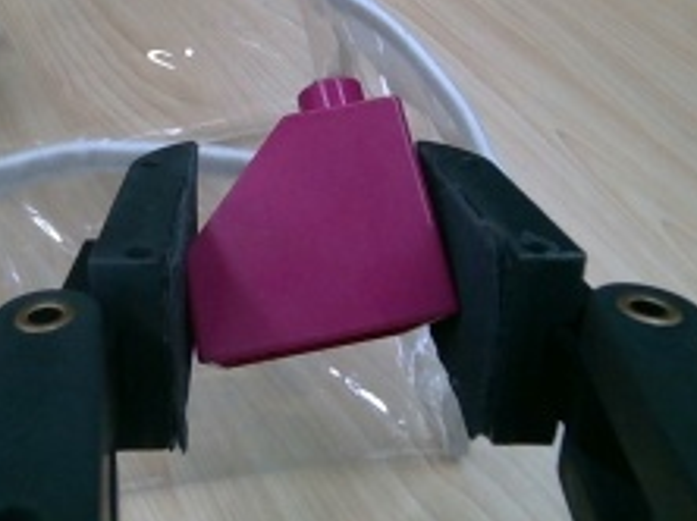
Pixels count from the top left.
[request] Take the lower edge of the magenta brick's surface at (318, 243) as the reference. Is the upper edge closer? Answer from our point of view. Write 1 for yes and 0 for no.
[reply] 0
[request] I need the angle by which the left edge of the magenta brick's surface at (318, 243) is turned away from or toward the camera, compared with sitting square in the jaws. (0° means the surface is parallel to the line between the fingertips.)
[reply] Away by 6°
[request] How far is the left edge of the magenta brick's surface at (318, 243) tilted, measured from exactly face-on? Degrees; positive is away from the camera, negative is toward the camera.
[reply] 0
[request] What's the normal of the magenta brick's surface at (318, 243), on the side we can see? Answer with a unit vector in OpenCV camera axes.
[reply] x=0.04, y=-0.27, z=-0.96
